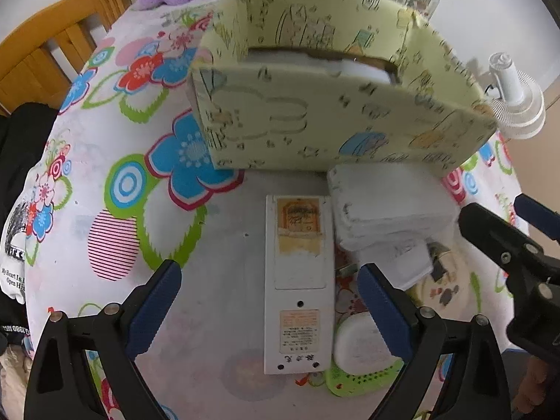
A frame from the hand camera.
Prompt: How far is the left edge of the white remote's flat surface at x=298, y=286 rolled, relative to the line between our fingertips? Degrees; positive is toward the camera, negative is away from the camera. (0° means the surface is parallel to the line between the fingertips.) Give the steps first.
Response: Normal (right, down, forward): [0.07, -0.23, -0.97]
Line between the fingertips: [1.00, 0.00, 0.07]
Result: 0

